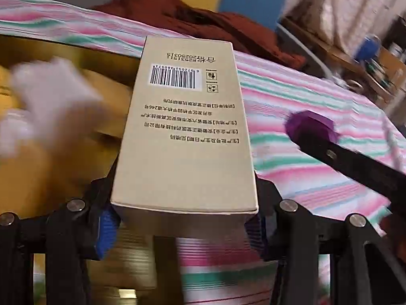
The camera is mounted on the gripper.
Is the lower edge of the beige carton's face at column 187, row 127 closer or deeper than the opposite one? closer
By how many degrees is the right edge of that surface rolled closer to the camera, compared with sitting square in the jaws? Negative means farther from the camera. -2
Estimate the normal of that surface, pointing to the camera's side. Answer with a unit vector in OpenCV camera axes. [0.12, -0.50, -0.86]
